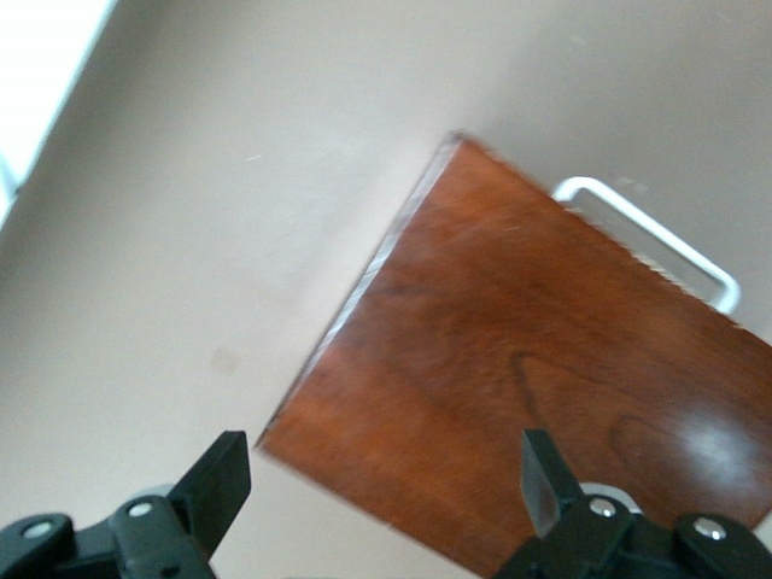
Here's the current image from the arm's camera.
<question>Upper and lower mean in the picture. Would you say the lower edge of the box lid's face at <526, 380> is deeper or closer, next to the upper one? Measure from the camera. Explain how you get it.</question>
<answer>Normal (right, down, forward): x=-0.02, y=0.18, z=-0.98
Result: deeper</answer>
